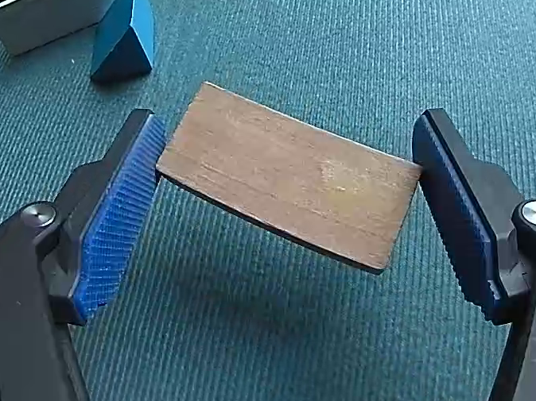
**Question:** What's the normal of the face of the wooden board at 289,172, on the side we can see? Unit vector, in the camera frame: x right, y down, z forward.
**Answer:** x=-0.13, y=-0.21, z=-0.97

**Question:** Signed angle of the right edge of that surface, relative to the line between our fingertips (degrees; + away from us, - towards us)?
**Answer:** -5

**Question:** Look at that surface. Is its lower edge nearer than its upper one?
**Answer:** yes

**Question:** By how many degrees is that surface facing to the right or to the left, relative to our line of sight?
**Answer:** to the left by 6°

